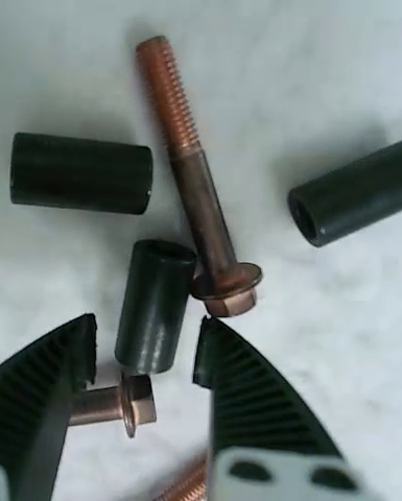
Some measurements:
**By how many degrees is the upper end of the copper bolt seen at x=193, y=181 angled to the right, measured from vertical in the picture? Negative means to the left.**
-18

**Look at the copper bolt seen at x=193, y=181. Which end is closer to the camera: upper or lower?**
Upper.

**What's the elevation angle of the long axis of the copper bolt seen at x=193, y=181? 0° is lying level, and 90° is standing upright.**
6°.

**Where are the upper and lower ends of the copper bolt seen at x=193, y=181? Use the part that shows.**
x=148, y=39 and x=235, y=315

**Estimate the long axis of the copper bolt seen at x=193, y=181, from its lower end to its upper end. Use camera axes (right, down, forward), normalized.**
[-0.29, -0.91, -0.31]

